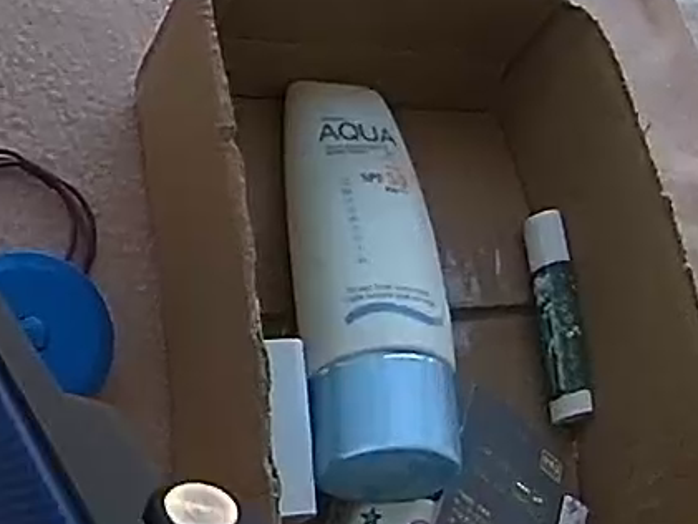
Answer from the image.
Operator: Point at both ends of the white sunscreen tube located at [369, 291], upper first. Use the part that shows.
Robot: [325, 73] and [391, 511]
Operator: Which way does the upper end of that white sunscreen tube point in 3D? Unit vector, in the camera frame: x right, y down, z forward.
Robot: (-0.16, -0.77, 0.61)
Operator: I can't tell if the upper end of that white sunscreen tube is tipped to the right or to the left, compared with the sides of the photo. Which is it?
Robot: to the left
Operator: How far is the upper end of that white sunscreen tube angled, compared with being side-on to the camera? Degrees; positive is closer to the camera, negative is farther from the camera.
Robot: -38
